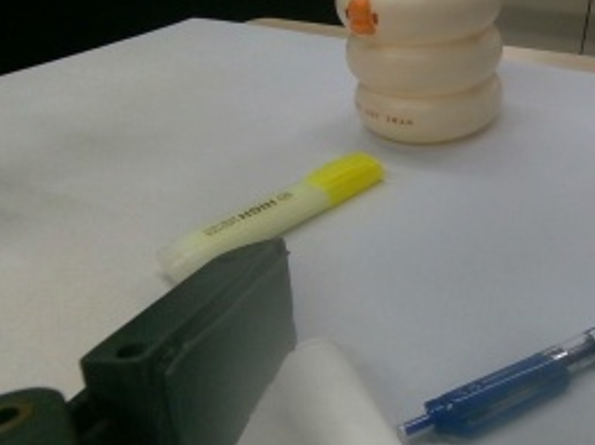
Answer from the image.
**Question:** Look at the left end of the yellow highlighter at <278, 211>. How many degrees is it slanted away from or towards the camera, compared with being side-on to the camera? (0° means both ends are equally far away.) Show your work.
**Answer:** Ends: left <162, 267>; right <379, 162>
Axis, right to left (right, down, forward): x=-0.82, y=0.44, z=-0.37
Result: 22 deg towards

